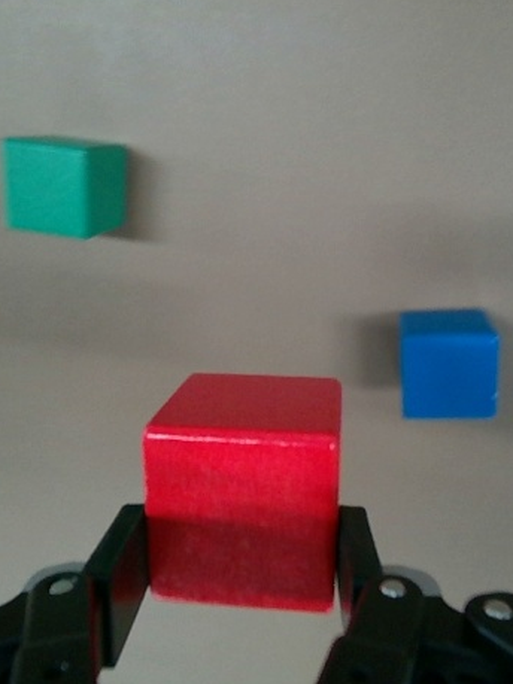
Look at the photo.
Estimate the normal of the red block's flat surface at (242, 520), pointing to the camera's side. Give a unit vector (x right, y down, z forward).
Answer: [-0.15, 0.18, -0.97]
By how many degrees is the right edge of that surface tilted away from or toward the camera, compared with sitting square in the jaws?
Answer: 6° toward
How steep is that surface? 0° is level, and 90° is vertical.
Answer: 10°
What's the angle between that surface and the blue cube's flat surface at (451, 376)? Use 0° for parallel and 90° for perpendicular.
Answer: 9°
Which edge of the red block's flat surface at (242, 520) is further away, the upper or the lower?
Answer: lower
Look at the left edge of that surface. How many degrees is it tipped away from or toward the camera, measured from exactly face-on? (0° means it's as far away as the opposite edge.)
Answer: 11° away
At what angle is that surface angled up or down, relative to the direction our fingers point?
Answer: 2° down
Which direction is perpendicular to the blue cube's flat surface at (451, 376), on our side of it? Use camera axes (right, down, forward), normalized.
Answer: [-0.22, 0.31, -0.92]
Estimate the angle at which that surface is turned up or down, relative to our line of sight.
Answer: 22° down
